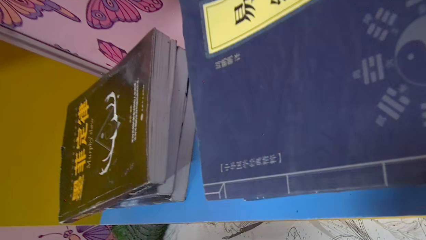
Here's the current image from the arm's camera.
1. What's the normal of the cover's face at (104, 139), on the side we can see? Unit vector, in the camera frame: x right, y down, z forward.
[-0.80, -0.22, -0.56]
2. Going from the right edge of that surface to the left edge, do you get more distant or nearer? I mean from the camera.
more distant
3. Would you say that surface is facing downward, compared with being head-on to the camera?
nope
